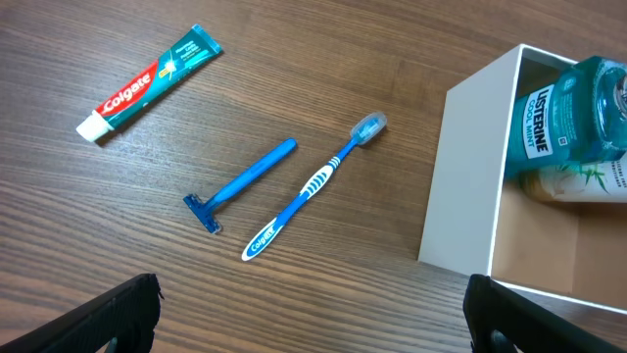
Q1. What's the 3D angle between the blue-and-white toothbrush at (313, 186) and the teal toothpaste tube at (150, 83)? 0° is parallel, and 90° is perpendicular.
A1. 5 degrees

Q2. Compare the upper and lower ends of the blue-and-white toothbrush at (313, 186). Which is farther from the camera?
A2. upper

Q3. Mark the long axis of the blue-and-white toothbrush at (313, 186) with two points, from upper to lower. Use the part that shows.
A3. (381, 112) and (243, 260)

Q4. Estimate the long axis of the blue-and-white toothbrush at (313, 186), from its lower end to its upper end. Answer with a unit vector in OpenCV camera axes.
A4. x=0.67, y=-0.72, z=0.19

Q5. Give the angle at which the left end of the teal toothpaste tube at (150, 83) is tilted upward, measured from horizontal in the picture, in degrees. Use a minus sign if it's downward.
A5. -38

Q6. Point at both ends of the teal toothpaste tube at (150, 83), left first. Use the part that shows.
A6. (83, 136) and (212, 35)

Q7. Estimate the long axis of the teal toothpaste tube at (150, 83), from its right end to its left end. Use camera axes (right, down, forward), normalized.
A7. x=-0.66, y=0.70, z=-0.28

